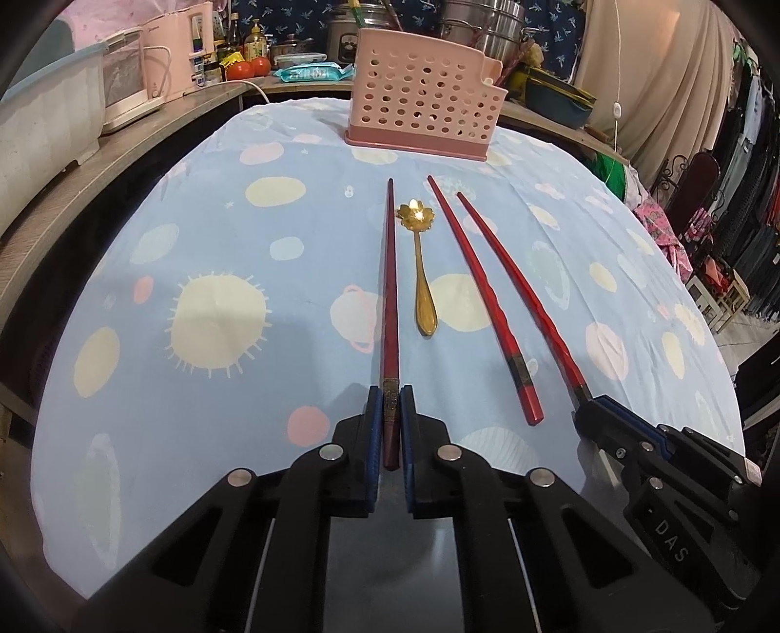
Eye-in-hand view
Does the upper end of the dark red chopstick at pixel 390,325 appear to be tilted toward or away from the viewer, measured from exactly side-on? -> Away.
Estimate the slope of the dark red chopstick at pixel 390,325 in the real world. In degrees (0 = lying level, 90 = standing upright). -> 4 degrees.
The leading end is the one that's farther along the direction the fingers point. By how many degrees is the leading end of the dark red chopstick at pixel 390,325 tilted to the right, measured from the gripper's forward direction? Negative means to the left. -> 0
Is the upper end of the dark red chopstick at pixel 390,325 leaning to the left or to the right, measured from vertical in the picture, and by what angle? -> 0 degrees.
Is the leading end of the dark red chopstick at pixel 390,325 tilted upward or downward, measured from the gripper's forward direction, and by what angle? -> 34 degrees up.
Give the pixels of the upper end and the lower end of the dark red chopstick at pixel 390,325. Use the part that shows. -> 390,178 and 390,471
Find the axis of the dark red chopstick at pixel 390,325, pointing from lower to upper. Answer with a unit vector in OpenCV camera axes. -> [0.00, -0.76, 0.65]
